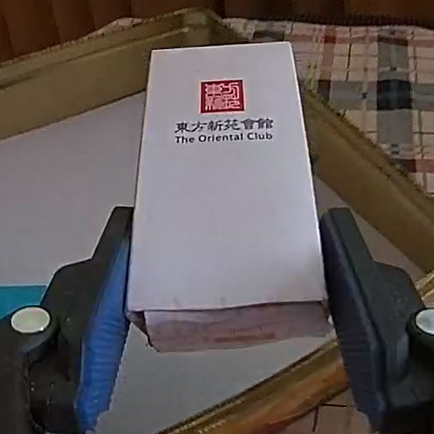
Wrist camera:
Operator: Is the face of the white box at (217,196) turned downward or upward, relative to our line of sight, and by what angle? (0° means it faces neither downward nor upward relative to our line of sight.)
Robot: Upward by 32°
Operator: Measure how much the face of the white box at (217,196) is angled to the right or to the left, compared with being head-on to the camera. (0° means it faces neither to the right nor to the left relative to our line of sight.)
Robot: To the left by 5°
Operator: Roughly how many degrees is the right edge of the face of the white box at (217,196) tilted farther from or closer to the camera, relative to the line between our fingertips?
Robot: Closer to the camera by 4°
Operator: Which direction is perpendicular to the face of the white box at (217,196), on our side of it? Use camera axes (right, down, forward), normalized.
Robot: [-0.07, -0.49, -0.87]
